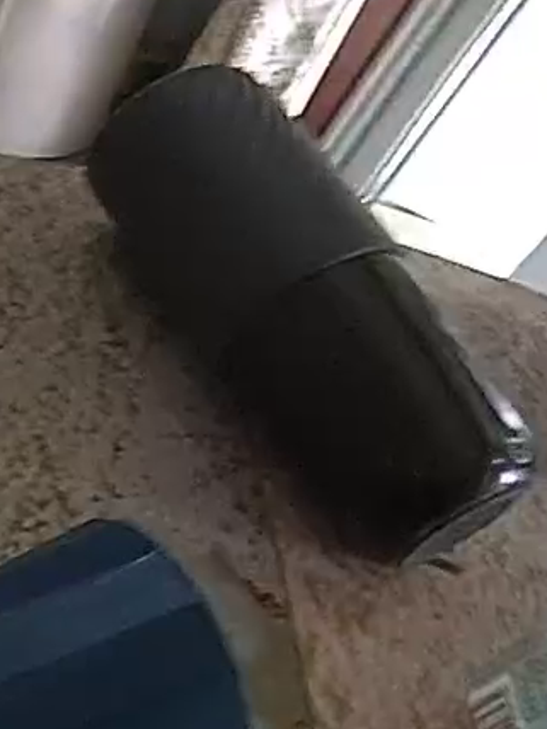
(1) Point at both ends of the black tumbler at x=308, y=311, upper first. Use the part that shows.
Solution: x=136, y=93 and x=461, y=544
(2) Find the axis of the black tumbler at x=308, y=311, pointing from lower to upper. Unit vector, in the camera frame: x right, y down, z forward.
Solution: x=-0.53, y=-0.80, z=0.29
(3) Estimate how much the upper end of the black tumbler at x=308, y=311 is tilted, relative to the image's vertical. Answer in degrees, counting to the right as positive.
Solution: -36
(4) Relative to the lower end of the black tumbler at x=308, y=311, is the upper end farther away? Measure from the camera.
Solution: yes
